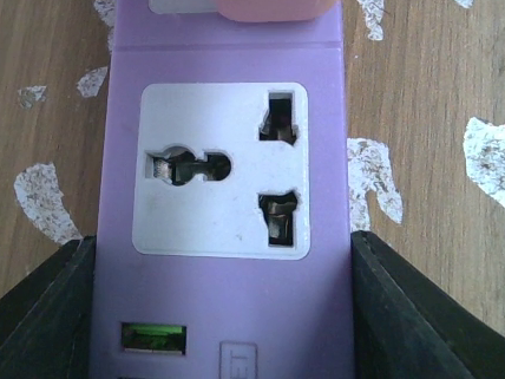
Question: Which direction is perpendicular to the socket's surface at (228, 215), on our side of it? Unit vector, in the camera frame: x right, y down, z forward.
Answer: x=-0.07, y=-0.06, z=-1.00

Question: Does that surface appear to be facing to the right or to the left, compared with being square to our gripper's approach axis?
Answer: Left.

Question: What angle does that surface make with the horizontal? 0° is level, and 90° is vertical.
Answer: 1°.

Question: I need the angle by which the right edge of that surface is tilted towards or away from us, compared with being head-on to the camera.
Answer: Towards by 7°.

